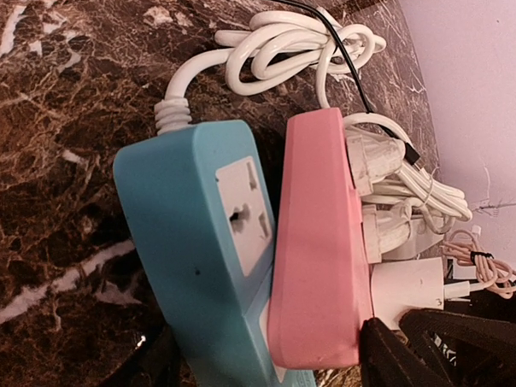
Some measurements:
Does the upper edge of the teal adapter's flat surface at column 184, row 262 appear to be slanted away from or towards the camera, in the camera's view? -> towards the camera
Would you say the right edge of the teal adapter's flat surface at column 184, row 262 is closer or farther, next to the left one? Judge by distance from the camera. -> closer
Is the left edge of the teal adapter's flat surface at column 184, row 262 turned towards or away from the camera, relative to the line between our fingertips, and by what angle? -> away from the camera by 7 degrees
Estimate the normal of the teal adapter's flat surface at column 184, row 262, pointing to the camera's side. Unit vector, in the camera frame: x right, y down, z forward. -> [-0.15, 0.17, -0.97]
